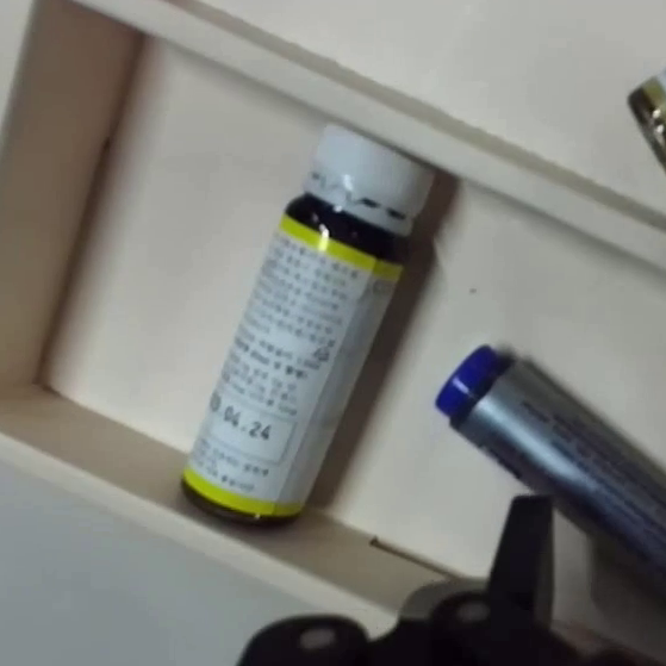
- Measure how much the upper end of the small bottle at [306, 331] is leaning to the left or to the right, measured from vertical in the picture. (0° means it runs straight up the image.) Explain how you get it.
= Ends: upper [380, 144]; lower [230, 519]
Result: 22° to the right
